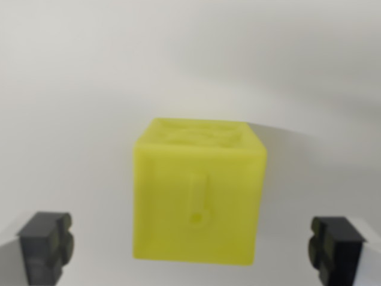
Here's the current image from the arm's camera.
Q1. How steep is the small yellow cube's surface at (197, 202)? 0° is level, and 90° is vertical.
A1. 3 degrees

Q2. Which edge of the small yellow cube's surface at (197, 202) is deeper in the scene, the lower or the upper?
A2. lower

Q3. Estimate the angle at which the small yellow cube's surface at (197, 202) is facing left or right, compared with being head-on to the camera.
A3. 2 degrees right

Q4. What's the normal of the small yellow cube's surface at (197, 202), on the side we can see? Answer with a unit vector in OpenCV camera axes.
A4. [0.02, 0.30, -0.96]

